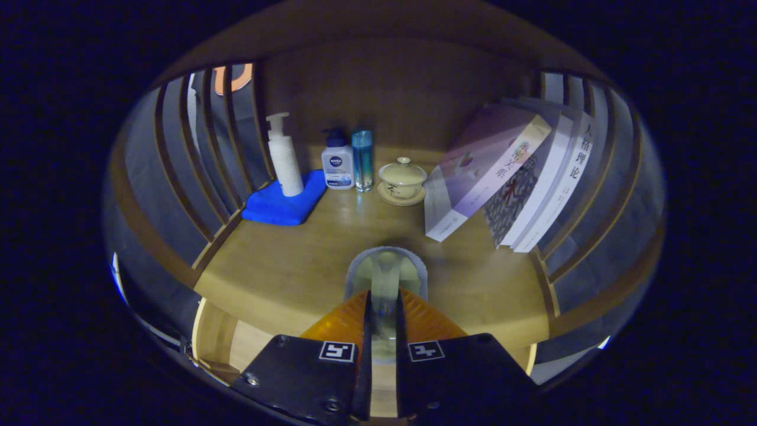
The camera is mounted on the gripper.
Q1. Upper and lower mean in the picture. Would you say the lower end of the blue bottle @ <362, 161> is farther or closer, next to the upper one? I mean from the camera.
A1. farther

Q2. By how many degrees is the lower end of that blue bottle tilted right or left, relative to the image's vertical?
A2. right by 2°

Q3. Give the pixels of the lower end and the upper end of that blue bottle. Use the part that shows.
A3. <364, 191> and <362, 130>

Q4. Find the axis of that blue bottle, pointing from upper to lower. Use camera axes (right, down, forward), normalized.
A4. (-0.02, 0.68, 0.73)

